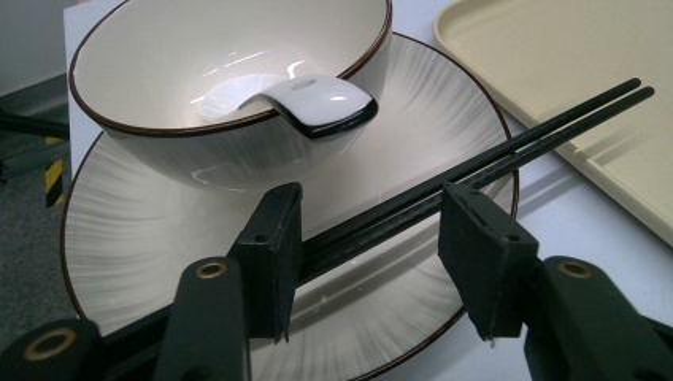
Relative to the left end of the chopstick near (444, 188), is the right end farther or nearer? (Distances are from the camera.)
Farther

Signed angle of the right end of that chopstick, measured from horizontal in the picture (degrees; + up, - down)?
28

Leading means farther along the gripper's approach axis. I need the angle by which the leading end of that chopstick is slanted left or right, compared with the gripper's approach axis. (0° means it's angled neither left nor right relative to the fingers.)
Right by 62°

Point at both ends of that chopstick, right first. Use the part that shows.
(647, 81) and (292, 268)

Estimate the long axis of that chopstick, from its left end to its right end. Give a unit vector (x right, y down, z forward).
[0.85, -0.40, 0.33]

